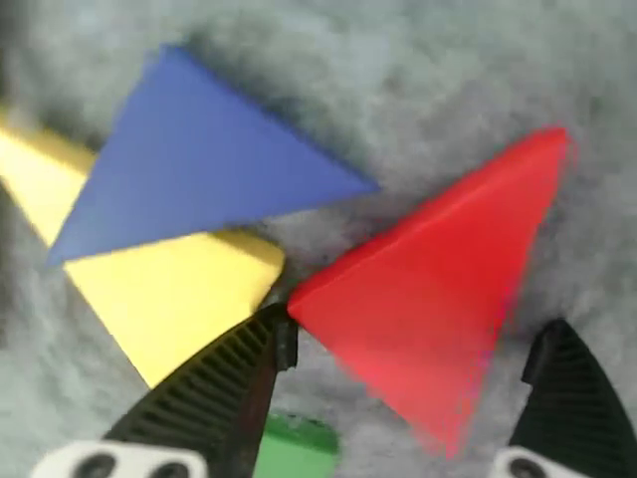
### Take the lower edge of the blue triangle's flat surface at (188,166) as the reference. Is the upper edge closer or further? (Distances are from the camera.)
closer

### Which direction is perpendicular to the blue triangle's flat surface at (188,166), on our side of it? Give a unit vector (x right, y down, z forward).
(-0.04, 0.49, -0.87)

